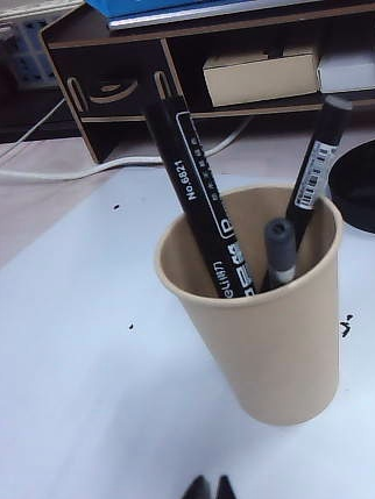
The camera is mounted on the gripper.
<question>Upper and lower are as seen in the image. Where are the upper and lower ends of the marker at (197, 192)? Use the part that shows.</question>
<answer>(151, 74) and (240, 299)</answer>
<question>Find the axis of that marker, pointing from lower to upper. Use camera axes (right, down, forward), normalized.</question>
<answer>x=-0.37, y=-0.93, z=-0.08</answer>
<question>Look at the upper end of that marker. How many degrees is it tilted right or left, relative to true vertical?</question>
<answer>4° left</answer>
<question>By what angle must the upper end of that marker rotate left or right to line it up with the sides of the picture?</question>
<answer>turn it 22° right</answer>
